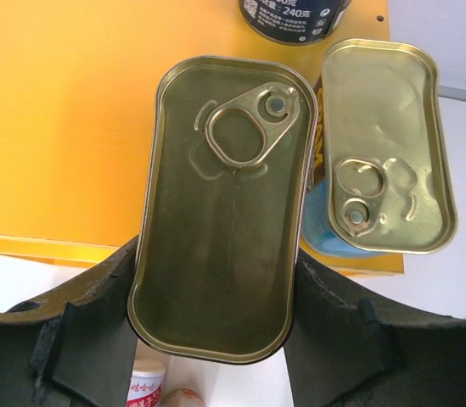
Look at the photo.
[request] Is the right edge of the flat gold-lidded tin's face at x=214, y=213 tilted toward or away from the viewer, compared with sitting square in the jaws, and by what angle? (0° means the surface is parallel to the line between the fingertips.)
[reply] toward by 3 degrees
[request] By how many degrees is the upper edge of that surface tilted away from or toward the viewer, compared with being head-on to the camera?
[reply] away by 4 degrees
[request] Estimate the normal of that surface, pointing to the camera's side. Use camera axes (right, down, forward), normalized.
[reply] (0.02, -0.10, -0.99)
